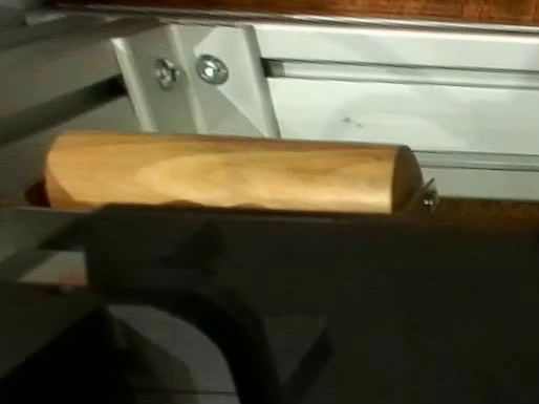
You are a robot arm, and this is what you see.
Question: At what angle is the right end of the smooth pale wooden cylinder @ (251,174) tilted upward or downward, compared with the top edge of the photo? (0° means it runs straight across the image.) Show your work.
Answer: Ends: right (422,180); left (43,166)
Result: 2° down

